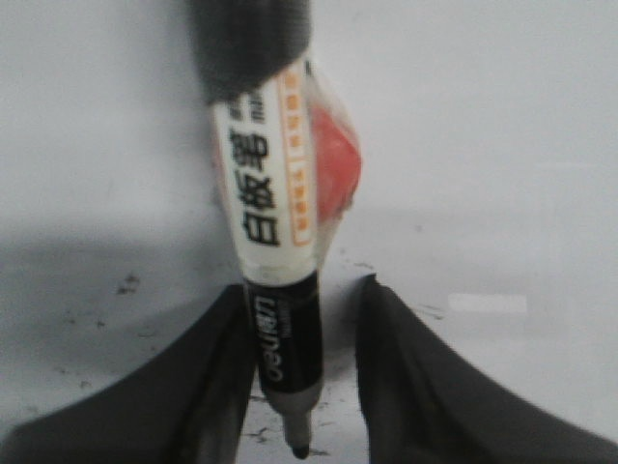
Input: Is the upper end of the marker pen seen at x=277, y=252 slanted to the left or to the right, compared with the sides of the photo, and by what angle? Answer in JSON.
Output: {"direction": "left", "degrees": 7}
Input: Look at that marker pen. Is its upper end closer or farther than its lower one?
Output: closer
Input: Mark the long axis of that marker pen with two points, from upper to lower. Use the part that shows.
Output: x=253, y=61 and x=302, y=458
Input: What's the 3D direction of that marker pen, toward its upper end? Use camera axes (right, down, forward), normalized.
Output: (-0.08, -0.88, -0.46)
